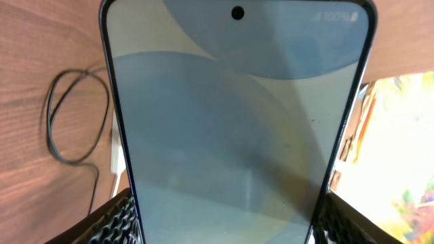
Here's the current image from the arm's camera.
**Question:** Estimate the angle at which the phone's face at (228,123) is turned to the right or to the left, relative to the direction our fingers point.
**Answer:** 3° left.

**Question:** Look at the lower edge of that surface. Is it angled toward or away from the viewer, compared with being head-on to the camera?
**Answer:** Away.

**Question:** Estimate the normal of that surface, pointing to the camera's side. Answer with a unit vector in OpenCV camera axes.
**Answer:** (-0.06, 0.41, -0.91)

